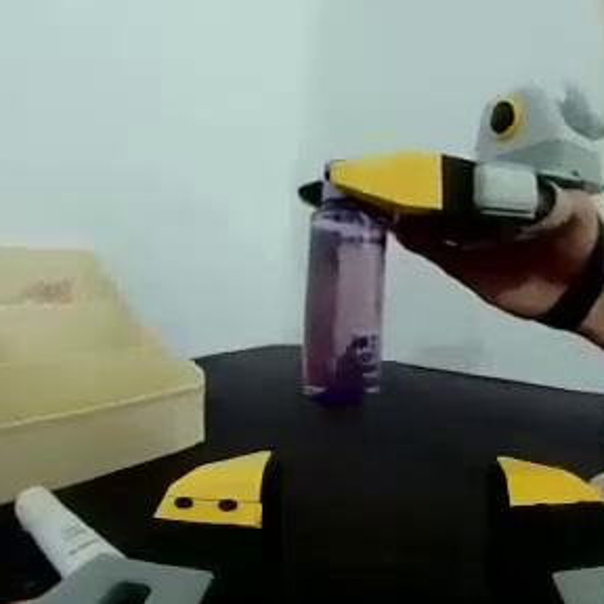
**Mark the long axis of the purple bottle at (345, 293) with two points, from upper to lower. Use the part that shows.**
(352, 184) and (339, 402)

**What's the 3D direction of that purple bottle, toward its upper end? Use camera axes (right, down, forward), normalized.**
[0.06, -1.00, -0.03]

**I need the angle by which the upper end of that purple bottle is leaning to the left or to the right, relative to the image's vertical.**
3 degrees to the right.

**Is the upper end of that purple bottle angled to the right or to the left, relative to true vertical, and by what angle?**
1 degree to the left.

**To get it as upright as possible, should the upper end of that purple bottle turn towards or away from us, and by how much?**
Turn it 5 degrees towards us.

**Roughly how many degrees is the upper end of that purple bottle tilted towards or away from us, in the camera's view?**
0 degrees.

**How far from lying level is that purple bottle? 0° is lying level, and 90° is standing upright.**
85 degrees.

